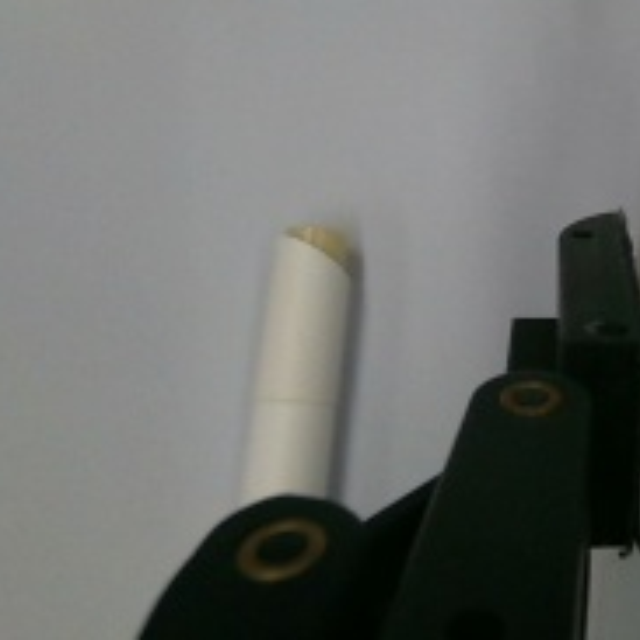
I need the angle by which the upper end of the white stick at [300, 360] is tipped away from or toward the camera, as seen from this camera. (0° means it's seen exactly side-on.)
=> toward by 4 degrees
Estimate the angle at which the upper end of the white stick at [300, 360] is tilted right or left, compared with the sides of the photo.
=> right by 7 degrees
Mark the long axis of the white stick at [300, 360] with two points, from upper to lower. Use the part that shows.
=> [316, 227] and [283, 501]
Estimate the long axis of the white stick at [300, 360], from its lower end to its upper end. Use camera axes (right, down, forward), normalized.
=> (0.10, -1.00, -0.02)
